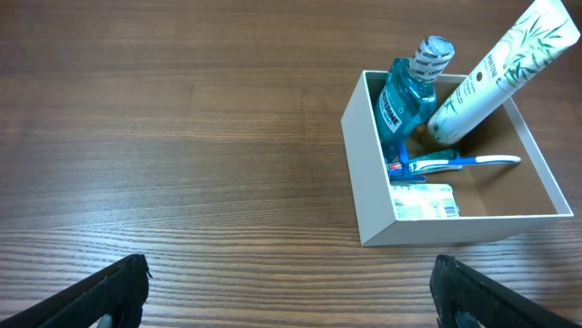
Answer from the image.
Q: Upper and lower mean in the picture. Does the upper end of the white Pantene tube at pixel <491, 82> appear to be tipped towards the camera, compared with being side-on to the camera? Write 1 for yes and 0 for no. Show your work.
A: Ends: upper <569, 6>; lower <435, 140>
Axis, lower to upper (right, down, forward): x=0.18, y=-0.52, z=-0.83
Result: 1
